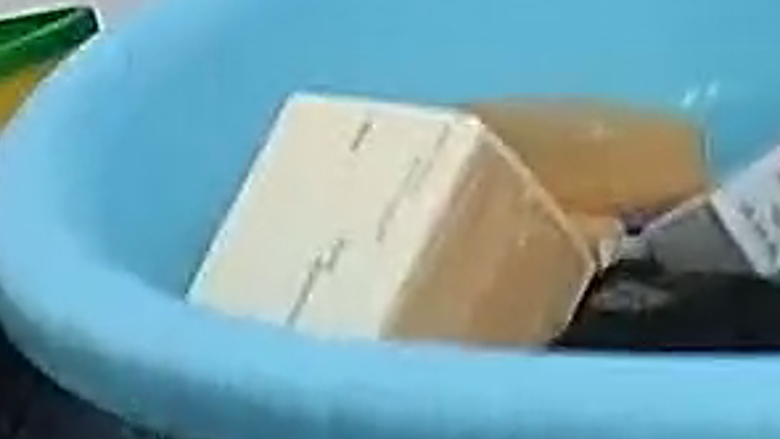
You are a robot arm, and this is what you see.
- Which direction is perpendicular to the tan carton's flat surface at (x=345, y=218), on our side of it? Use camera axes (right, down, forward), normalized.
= x=-0.46, y=-0.50, z=-0.74
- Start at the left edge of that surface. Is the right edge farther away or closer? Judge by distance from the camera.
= Closer
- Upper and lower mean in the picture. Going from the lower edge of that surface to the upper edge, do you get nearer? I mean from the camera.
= Nope
